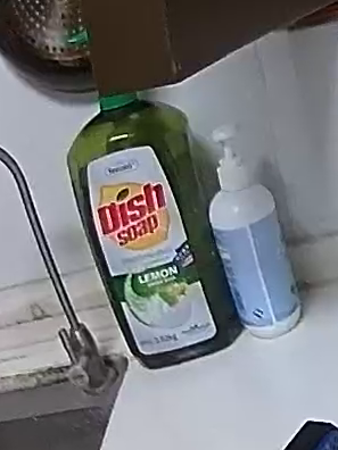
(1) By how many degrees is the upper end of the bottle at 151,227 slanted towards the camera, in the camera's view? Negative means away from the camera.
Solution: 17
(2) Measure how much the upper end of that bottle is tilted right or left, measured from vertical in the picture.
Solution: 14° left
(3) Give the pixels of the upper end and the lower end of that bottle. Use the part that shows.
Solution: 124,91 and 190,360
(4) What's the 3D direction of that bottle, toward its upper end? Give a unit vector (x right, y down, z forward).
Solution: [-0.24, -0.93, -0.29]
